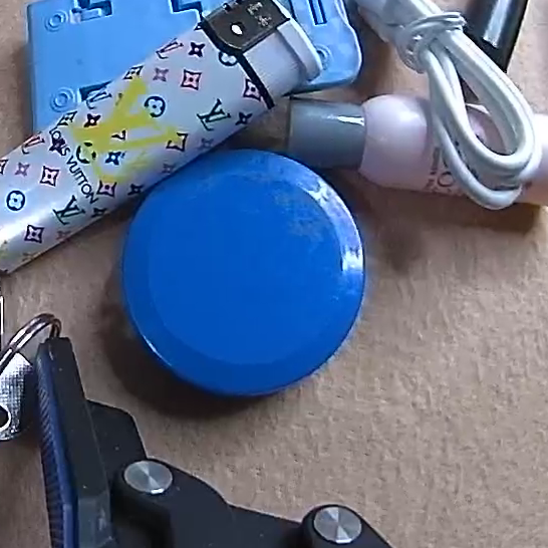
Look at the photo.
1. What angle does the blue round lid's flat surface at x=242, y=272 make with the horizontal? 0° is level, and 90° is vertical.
3 degrees.
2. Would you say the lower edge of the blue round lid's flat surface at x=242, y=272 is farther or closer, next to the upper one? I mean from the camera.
Closer.
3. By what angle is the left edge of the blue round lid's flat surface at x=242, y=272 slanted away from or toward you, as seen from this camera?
6 degrees toward.
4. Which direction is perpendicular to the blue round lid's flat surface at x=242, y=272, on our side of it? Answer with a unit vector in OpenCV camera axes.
x=0.14, y=-0.21, z=-0.97
